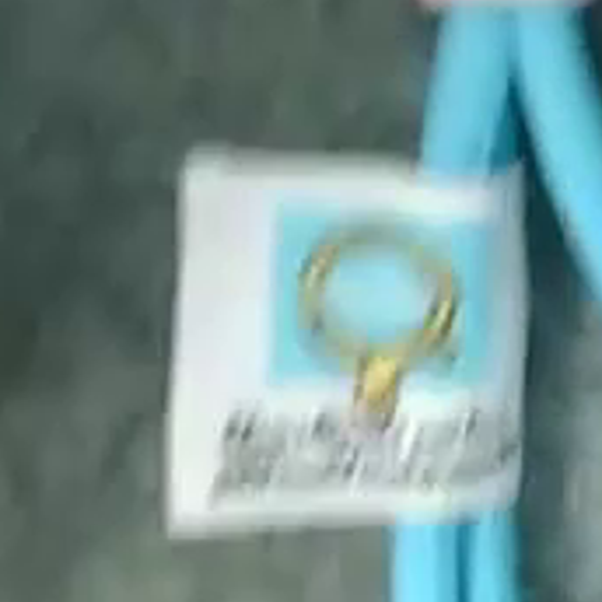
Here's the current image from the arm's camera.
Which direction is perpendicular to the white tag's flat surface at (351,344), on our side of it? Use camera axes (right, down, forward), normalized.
[-0.36, 0.22, -0.91]

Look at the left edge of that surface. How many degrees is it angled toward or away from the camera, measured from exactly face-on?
Away by 20°

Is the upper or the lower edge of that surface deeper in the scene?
Lower

